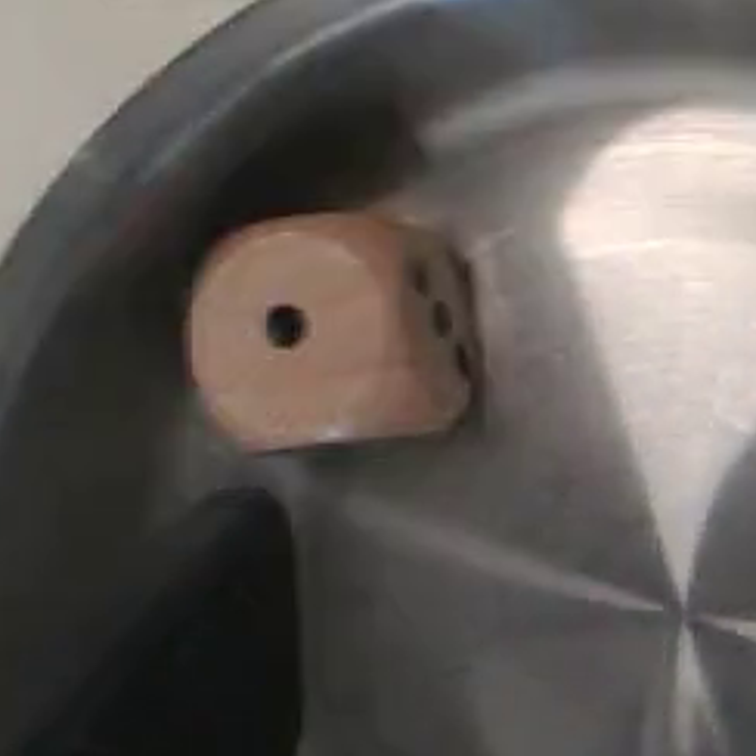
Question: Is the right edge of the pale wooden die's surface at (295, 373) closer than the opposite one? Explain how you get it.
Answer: Normal (right, down, forward): x=-0.31, y=-0.02, z=-0.95
Result: yes

